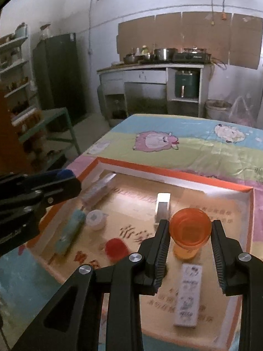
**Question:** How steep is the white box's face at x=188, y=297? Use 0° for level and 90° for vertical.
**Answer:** 4°

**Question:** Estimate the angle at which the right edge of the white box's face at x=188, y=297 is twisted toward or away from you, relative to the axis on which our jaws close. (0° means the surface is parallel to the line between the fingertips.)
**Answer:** 0°

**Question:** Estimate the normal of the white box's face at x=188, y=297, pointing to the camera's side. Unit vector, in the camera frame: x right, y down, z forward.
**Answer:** [-0.24, -0.72, -0.65]

